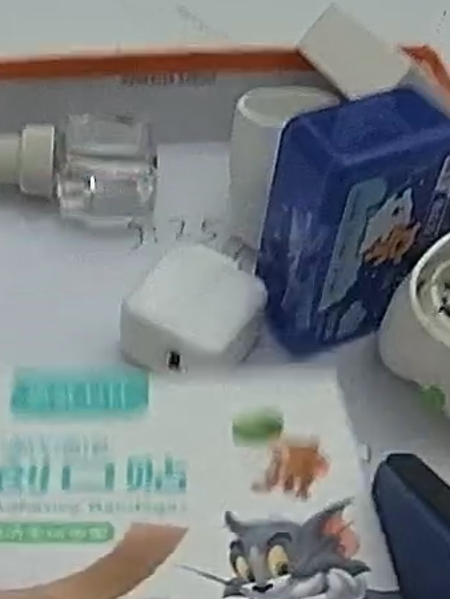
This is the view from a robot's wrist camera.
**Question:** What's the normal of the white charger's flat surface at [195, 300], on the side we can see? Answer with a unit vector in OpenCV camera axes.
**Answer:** (0.07, -0.63, -0.77)

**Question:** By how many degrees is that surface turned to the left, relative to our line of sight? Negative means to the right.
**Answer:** -4

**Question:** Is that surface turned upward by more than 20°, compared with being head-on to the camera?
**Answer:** Yes

